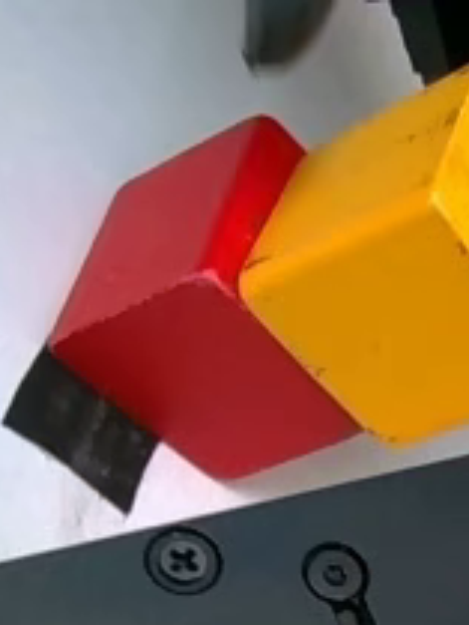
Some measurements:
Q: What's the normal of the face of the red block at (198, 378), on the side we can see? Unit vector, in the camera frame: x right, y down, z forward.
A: x=-0.30, y=0.69, z=-0.66
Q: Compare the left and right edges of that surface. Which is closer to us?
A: the right edge
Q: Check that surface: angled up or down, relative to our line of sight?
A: down
